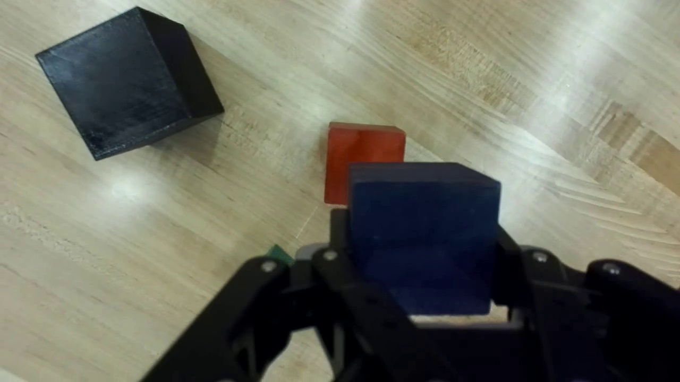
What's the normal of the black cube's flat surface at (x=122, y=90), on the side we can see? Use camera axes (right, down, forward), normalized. x=0.00, y=0.26, z=-0.96
